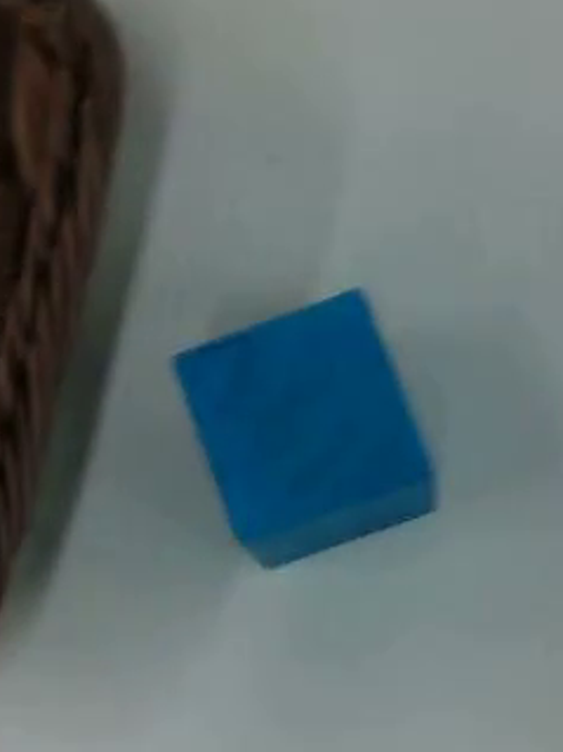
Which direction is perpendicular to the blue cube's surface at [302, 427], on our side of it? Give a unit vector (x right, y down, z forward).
(-0.11, -0.29, -0.95)
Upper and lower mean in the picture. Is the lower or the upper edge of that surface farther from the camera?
Upper.
